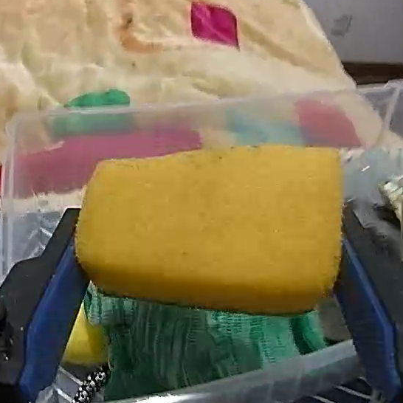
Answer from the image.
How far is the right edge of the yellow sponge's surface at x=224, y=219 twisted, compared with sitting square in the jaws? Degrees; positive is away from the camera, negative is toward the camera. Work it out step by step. Normal (right, down, forward): x=0.00, y=-0.39, z=-0.92
Line between the fingertips: x=1.00, y=0.01, z=-0.01
Result: 1
